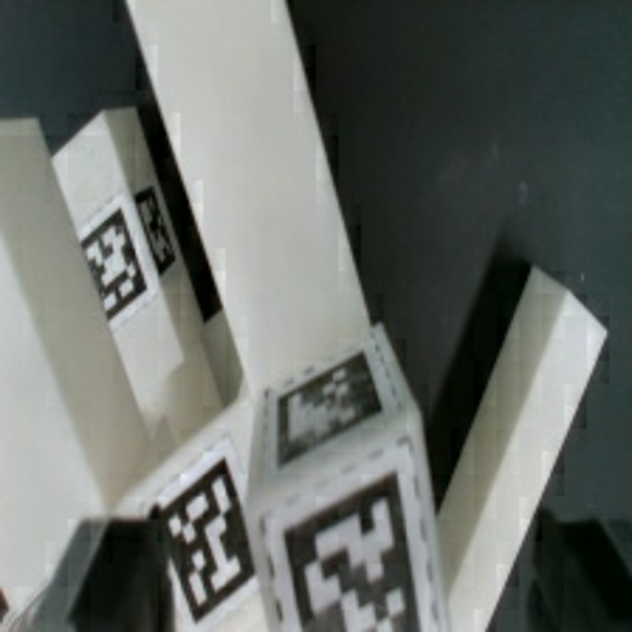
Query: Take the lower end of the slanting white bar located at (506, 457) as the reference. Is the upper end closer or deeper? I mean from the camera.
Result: closer
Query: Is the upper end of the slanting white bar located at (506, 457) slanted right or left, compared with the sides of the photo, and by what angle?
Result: 22° right
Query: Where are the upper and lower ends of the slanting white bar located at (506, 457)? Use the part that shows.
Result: (571, 295) and (444, 614)
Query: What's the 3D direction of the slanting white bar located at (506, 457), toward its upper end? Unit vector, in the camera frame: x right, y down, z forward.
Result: [0.48, -0.85, -0.22]
